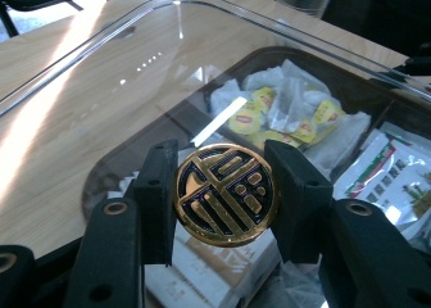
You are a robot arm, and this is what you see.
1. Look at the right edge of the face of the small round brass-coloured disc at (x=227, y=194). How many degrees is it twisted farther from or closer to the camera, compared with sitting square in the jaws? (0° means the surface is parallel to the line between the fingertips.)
Closer to the camera by 5°
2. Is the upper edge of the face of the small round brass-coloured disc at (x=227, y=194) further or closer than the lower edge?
Further
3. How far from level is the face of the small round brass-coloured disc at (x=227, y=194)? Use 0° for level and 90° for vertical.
10°
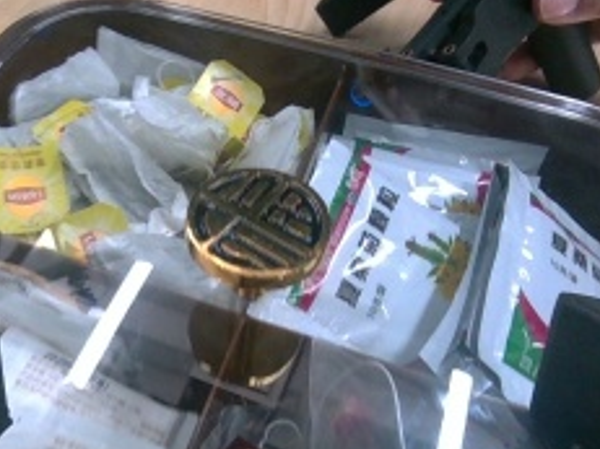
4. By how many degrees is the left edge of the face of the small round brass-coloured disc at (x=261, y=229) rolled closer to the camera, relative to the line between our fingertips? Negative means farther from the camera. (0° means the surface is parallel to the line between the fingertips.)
2
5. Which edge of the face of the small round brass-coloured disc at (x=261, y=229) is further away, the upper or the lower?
The upper edge
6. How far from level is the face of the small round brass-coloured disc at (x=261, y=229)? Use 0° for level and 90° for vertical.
2°
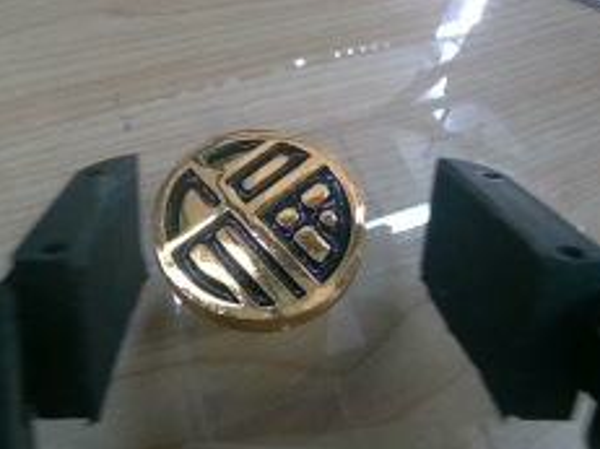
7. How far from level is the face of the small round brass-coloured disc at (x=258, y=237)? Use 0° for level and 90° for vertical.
6°
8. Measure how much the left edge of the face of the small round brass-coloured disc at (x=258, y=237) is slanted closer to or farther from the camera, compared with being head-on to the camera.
Closer to the camera by 5°
